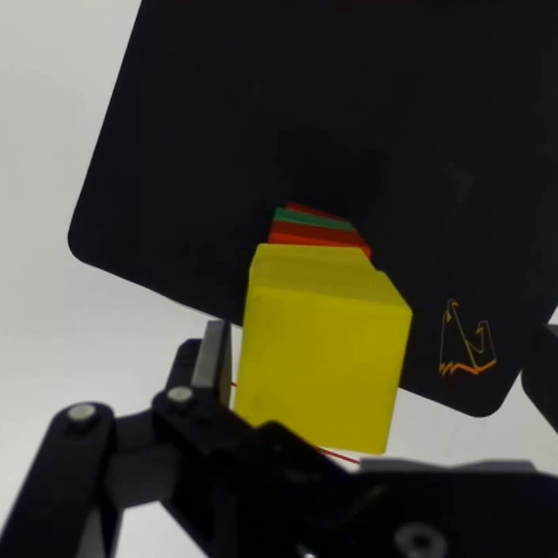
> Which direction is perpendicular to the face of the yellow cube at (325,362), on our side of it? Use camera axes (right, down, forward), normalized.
(-0.05, 0.22, -0.97)
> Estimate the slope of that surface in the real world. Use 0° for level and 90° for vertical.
2°
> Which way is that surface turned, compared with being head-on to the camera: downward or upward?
Down
